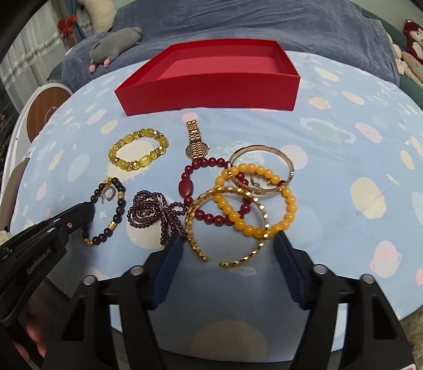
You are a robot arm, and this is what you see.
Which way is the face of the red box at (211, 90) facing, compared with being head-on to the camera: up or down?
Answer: Down.
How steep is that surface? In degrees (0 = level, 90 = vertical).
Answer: 89°.
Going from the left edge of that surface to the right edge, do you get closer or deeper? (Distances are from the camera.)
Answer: Closer.
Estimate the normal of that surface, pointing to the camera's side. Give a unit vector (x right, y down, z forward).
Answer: [-0.15, 0.85, -0.50]
